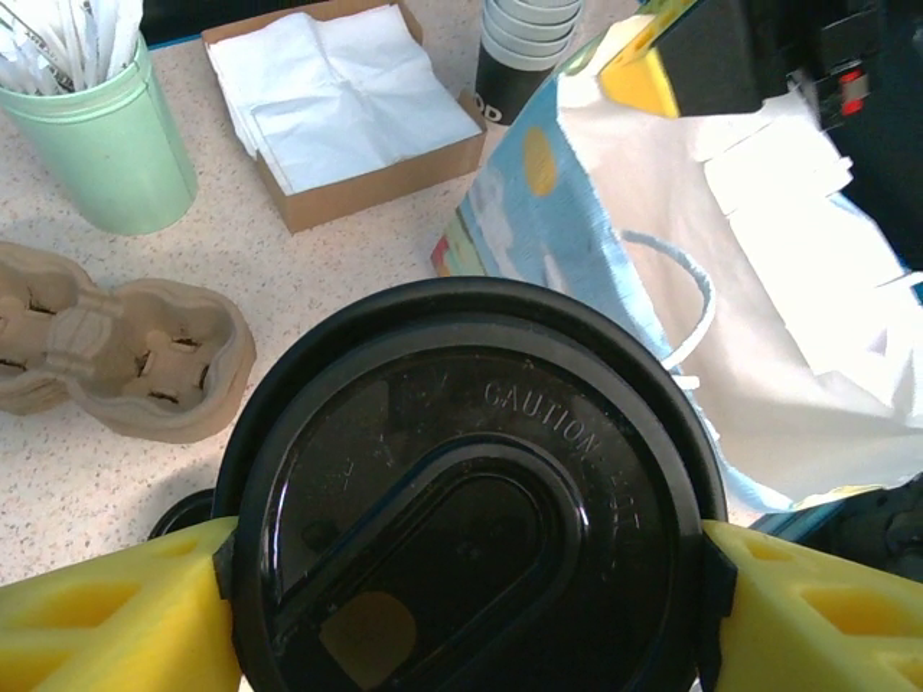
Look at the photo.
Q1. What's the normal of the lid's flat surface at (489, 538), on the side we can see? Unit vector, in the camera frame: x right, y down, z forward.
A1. [0.01, -0.11, -0.99]

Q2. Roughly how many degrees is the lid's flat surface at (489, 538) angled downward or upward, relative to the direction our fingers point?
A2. up by 33 degrees

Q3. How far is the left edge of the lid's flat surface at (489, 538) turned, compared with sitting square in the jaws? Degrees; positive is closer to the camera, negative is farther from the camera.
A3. 2

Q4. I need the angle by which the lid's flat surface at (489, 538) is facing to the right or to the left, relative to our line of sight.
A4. right by 4 degrees

